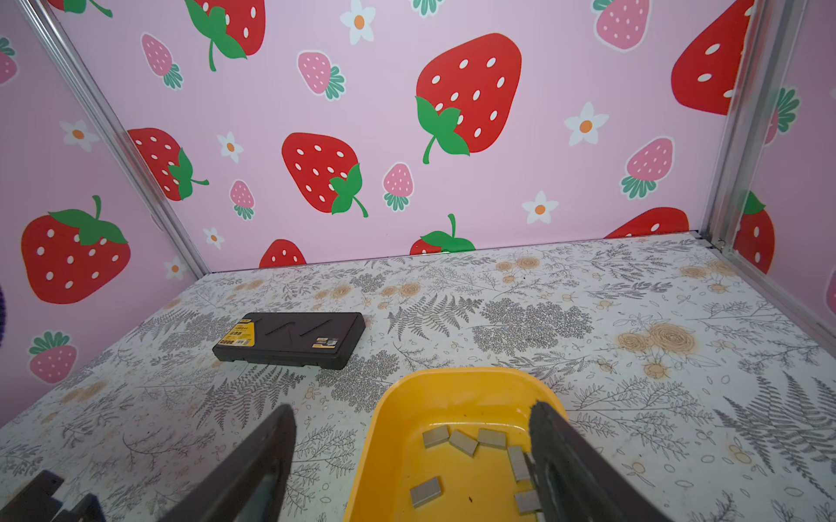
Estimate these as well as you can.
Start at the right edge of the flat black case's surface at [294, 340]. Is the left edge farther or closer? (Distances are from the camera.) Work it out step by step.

Normal (right, down, forward): x=-0.22, y=-0.84, z=-0.49
Result: Farther

